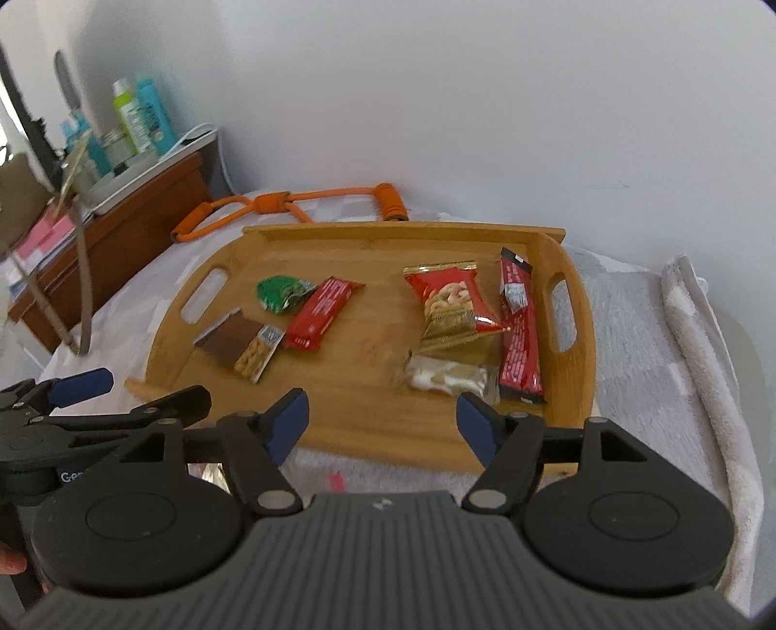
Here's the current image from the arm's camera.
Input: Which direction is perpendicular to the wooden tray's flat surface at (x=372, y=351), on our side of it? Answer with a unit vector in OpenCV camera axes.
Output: [-0.12, -0.70, -0.70]
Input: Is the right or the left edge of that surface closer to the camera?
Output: Right
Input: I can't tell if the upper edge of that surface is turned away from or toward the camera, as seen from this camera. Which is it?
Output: Away
